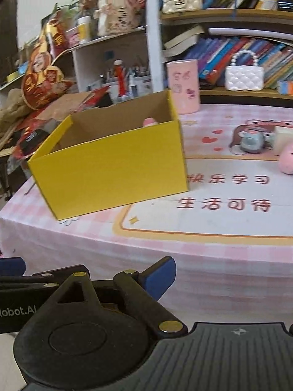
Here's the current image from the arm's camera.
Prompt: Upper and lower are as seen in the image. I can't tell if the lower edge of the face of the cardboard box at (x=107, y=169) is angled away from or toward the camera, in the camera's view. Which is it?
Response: Away from the camera

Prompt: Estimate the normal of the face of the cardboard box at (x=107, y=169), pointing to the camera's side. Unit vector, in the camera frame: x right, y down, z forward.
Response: [0.02, 0.61, -0.79]

